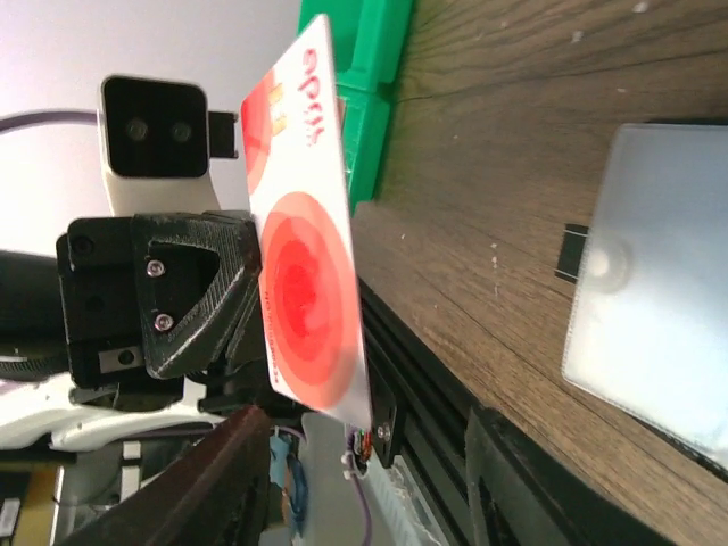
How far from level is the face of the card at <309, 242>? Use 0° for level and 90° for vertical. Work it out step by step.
Normal (right, down, forward): x=-0.82, y=0.12, z=-0.56
Up: x=-0.95, y=-0.05, z=-0.30
Result: 19 degrees
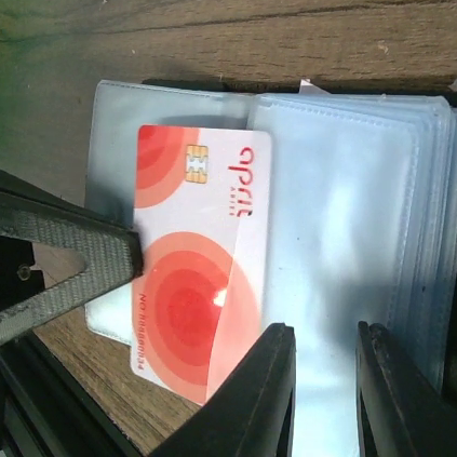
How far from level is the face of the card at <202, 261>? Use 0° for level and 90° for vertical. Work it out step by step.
Normal (right, down, forward): x=-0.69, y=0.09, z=-0.72
Up: x=-0.78, y=0.05, z=-0.62
Result: 8 degrees
